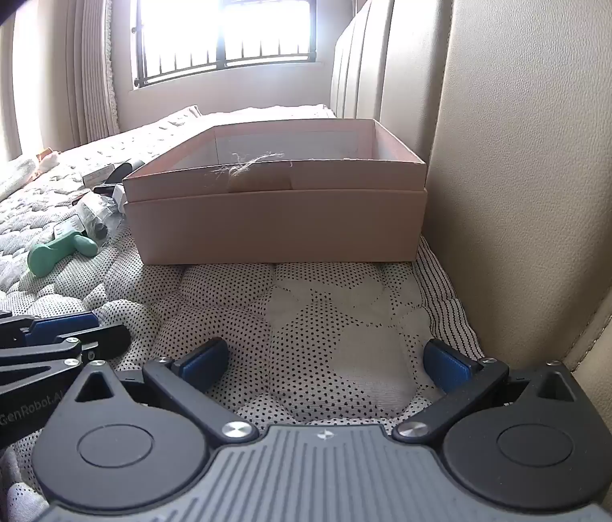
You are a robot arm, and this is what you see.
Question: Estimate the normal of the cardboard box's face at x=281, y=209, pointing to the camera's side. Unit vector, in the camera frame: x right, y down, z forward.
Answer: x=-0.04, y=0.56, z=-0.83

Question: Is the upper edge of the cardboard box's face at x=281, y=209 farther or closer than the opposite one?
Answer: closer

